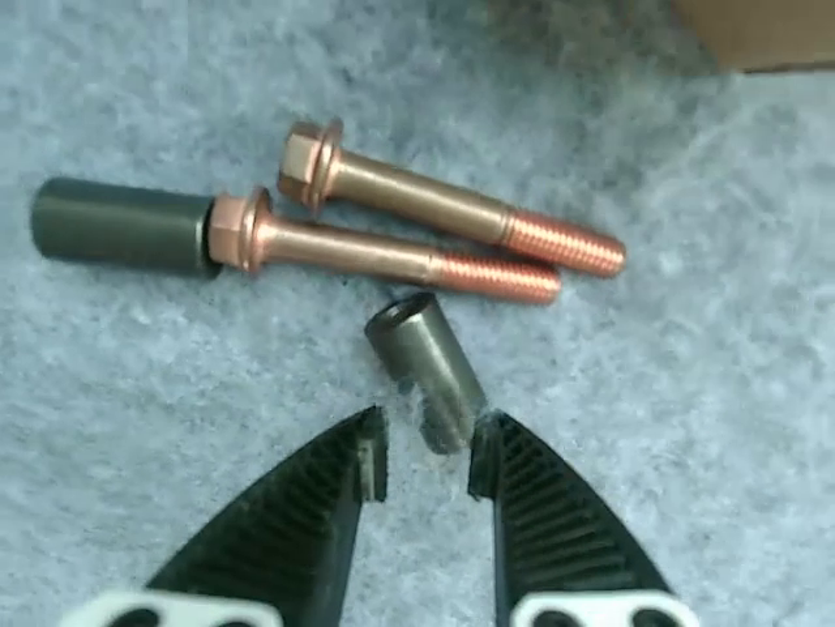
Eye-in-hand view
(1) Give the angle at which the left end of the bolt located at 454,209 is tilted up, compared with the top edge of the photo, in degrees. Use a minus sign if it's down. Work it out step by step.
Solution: Ends: left 282,155; right 624,262
Result: 17
